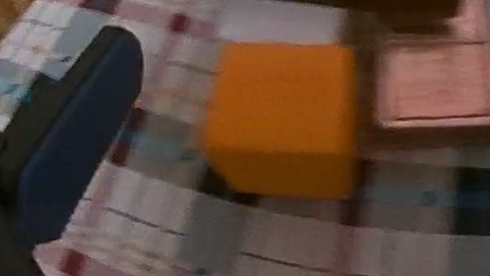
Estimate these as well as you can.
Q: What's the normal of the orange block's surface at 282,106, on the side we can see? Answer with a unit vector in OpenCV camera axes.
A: (-0.25, -0.40, -0.88)
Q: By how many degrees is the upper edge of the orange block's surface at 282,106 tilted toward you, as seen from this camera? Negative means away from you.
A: -28
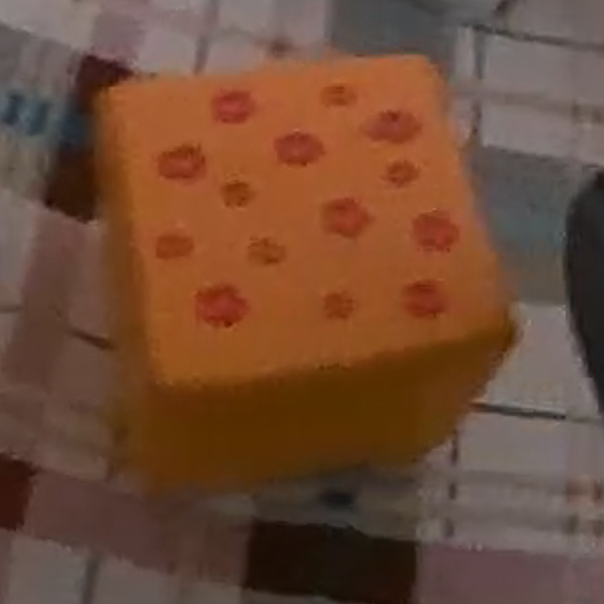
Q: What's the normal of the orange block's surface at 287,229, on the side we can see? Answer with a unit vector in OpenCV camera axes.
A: (0.17, -0.40, -0.90)
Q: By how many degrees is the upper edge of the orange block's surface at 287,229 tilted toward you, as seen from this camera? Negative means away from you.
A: -27
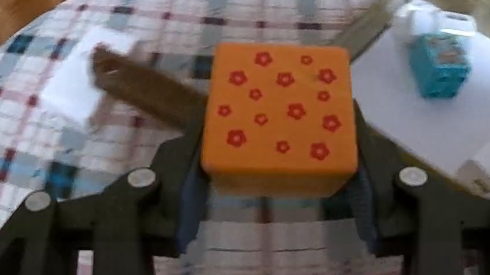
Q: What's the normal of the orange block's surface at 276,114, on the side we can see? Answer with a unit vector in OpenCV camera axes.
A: (-0.05, -0.30, -0.95)
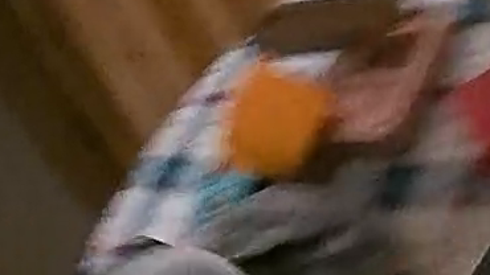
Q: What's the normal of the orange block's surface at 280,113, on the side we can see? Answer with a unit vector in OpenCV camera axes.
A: (0.06, -0.49, -0.87)
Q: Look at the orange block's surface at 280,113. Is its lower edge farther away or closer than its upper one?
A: Closer.
